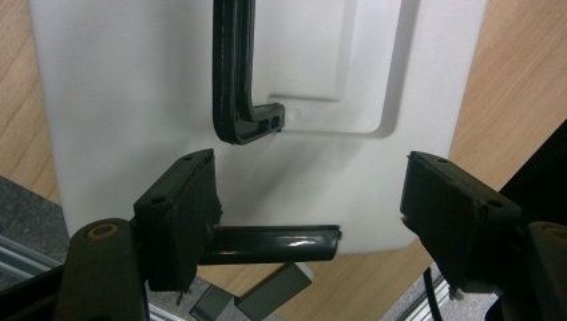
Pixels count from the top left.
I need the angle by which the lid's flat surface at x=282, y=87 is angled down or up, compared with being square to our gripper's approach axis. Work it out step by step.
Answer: Normal (right, down, forward): (0.16, 0.27, -0.95)
Fingers: (0.00, -0.30, 0.95)
Result: Up by 2 degrees.
